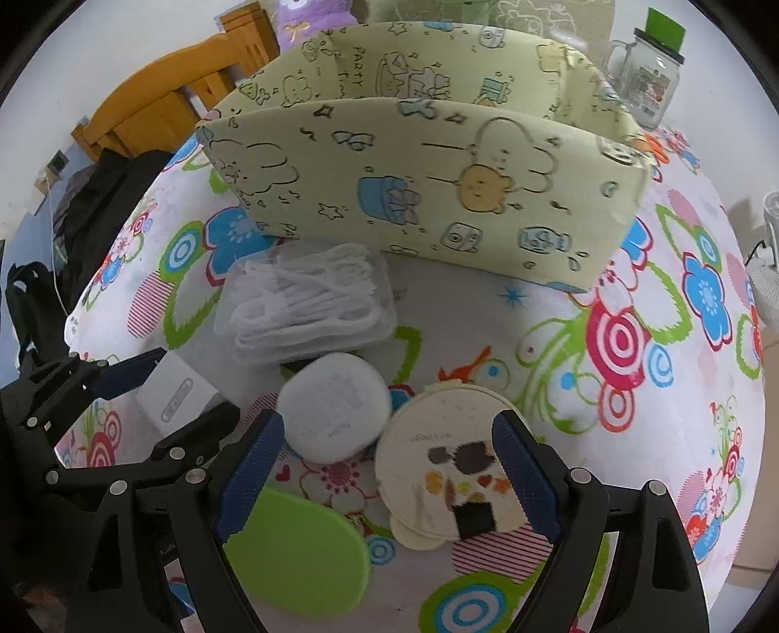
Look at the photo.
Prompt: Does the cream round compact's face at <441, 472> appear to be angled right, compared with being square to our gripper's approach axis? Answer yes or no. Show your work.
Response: Normal (right, down, forward): (-0.11, -0.36, -0.93)
Fingers: (-0.01, -0.20, 0.98)
Result: No.

